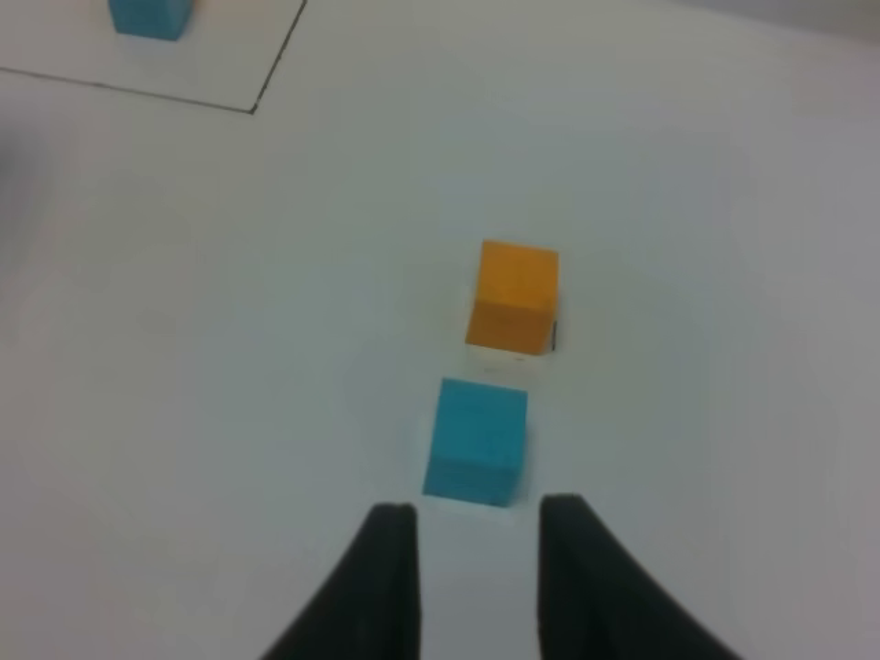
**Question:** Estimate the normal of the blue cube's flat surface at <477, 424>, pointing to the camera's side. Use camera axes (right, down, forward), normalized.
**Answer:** x=0.10, y=-0.53, z=-0.84

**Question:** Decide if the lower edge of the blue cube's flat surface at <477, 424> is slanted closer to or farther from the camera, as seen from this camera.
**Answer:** Closer to the camera.

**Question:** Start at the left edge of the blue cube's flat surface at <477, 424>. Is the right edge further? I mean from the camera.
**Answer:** Yes.

